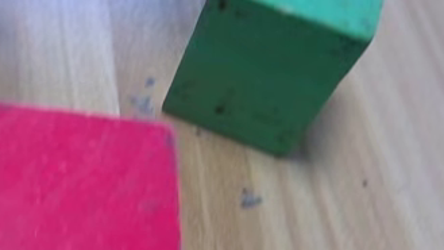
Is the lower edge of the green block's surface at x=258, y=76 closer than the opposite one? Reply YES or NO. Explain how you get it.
Normal (right, down, forward): [-0.19, 0.59, -0.79]
Result: NO

